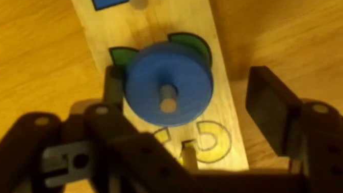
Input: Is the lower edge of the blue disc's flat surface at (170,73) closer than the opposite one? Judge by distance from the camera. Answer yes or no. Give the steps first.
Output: Normal (right, down, forward): [0.08, 0.50, -0.86]
Result: No
